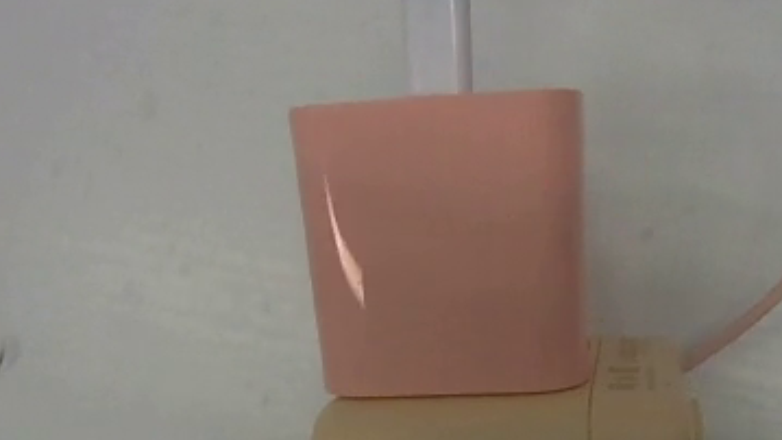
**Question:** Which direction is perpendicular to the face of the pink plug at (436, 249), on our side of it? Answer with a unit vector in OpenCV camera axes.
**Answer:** x=-0.23, y=0.01, z=-0.97

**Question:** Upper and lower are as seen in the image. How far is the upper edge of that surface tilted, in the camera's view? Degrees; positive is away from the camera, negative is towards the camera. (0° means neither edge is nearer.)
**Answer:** -3

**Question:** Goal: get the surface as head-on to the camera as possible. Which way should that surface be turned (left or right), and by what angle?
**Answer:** turn it right by 11°

